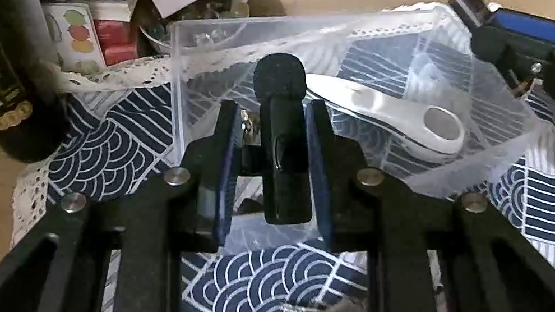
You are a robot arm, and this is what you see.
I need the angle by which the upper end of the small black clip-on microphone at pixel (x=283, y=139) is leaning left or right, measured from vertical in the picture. Left by 5°
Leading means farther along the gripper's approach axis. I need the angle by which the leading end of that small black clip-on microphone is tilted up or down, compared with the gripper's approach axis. Up by 45°
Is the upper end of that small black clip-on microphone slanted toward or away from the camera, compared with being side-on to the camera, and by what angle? Away by 12°
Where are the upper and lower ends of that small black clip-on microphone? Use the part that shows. (x=276, y=53) and (x=290, y=224)
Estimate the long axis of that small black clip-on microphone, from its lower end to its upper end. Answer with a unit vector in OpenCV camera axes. x=-0.07, y=-0.99, z=0.14
